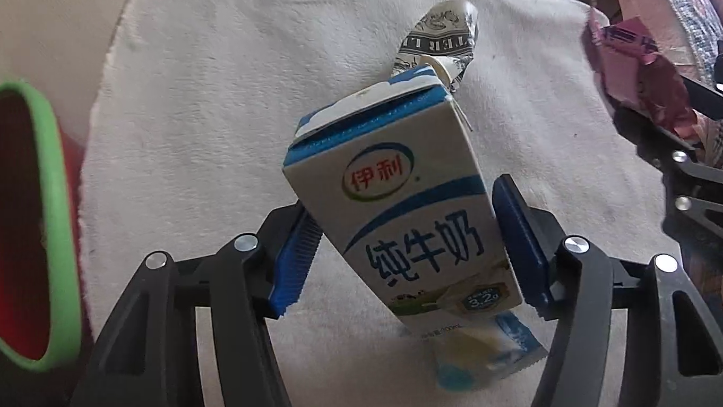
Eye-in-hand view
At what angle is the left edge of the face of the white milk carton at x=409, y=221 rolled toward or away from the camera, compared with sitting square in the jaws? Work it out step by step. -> Normal (right, down, forward): (-0.01, 0.56, -0.83)
Line between the fingertips: (0.99, 0.03, -0.14)
Result: toward by 7°
